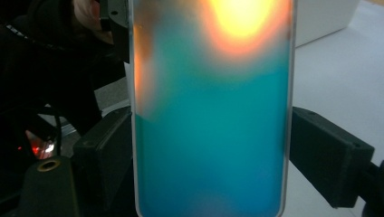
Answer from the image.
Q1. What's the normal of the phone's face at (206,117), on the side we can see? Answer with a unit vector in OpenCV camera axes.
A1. [-0.01, -0.06, -1.00]

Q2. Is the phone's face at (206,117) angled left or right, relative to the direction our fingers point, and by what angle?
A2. 1 degree left

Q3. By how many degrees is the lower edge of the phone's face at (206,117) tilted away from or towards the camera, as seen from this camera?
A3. 1 degree towards the camera

